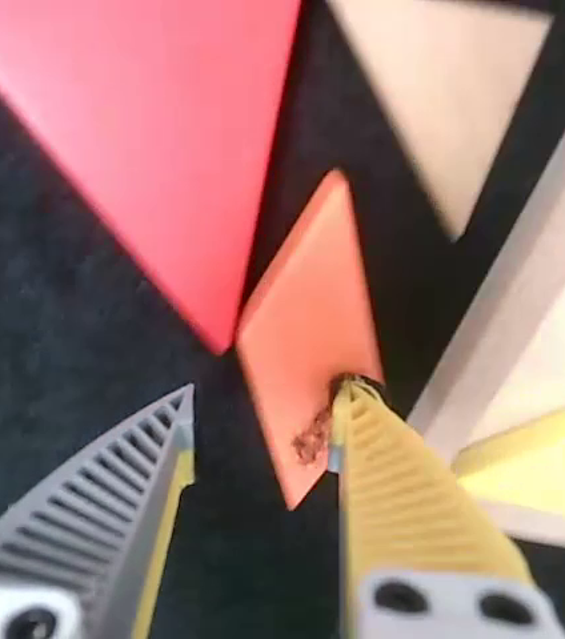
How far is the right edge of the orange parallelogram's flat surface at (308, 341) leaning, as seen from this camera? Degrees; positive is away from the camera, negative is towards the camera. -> 9
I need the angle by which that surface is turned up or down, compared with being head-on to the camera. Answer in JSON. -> {"direction": "down", "degrees": 31}
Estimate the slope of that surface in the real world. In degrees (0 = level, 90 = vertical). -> 3°
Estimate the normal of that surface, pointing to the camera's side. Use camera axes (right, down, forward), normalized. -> [0.10, 0.48, -0.87]
